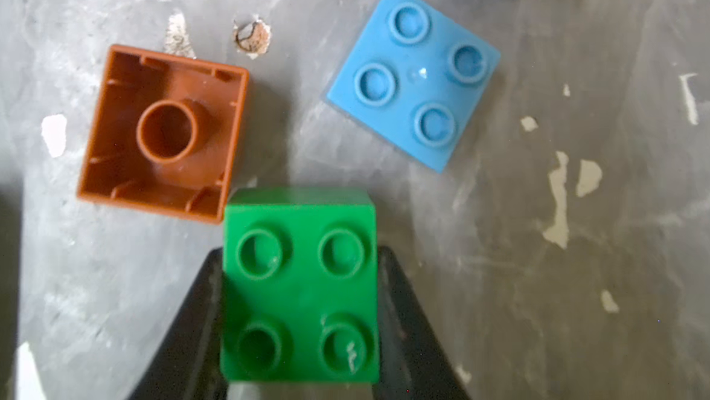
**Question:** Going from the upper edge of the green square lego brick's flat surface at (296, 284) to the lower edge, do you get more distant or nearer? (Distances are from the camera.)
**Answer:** More distant

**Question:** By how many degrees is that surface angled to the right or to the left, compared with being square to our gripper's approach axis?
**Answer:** 1° left

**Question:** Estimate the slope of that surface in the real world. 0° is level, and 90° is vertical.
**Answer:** 5°

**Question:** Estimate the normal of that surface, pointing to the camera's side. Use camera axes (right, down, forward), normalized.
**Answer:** x=0.12, y=0.23, z=-0.97

